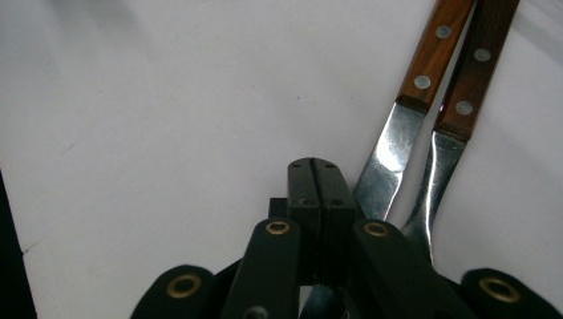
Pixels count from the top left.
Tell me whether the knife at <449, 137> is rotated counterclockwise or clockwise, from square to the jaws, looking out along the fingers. CW
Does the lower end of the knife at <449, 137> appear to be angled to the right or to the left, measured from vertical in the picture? left
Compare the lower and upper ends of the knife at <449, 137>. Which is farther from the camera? upper
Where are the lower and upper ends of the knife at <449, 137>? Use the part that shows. <409, 252> and <498, 0>
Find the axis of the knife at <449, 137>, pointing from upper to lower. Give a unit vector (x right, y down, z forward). [-0.43, 0.88, -0.21]
